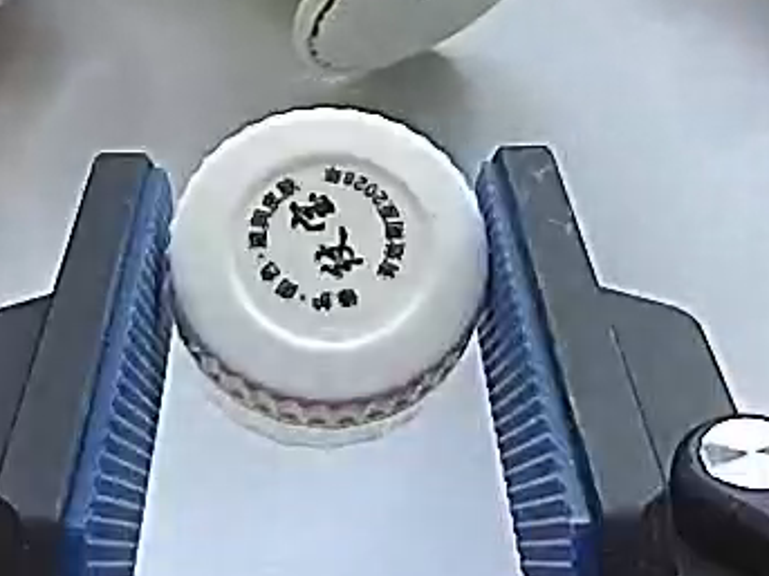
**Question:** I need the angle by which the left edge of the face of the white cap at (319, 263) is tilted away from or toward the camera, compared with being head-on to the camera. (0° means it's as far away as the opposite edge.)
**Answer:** toward the camera by 4°

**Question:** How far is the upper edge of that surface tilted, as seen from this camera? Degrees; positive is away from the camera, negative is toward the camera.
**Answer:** 15

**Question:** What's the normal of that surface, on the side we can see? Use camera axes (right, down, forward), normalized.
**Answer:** x=0.10, y=-0.25, z=-0.96

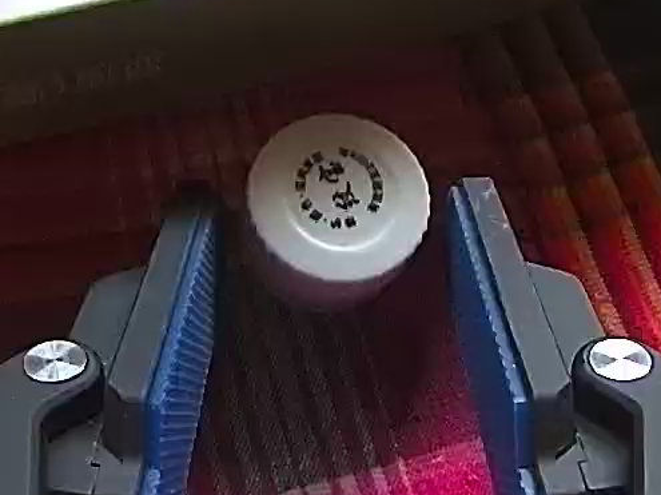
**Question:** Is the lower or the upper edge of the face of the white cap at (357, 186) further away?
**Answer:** the upper edge

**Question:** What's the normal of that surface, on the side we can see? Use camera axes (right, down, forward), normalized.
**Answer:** x=0.15, y=-0.31, z=-0.94

